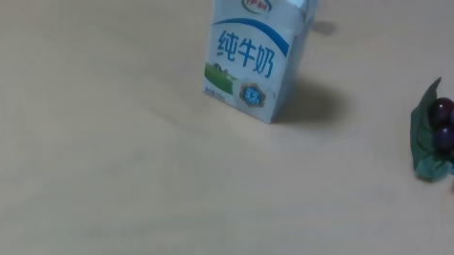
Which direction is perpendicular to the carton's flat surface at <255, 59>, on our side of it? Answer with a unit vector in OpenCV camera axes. x=-0.49, y=0.59, z=-0.64
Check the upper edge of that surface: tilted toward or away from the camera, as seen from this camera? toward
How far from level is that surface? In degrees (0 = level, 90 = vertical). 89°
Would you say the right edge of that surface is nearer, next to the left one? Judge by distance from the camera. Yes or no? yes
